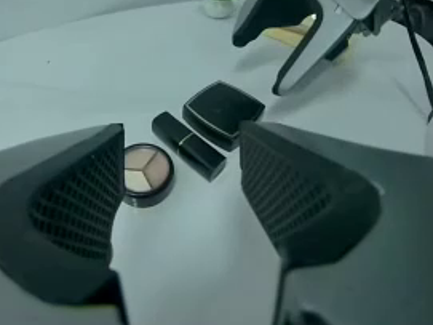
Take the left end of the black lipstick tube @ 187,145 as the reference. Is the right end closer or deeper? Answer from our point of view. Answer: closer
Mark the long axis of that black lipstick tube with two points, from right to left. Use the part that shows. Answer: 220,172 and 155,117
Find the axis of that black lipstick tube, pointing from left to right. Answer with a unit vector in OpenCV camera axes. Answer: [0.76, 0.61, -0.22]
